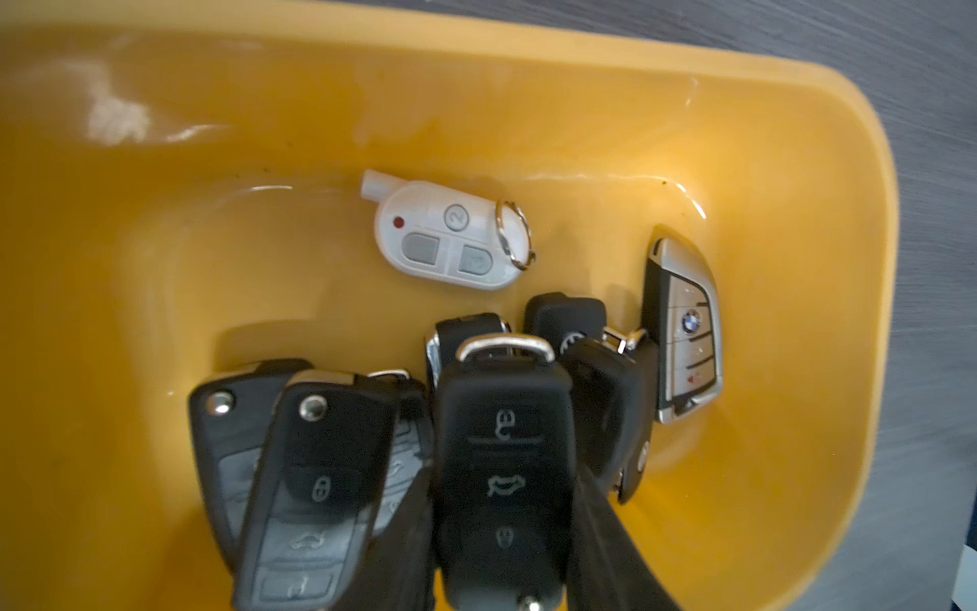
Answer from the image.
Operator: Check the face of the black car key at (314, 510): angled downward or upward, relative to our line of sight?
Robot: downward
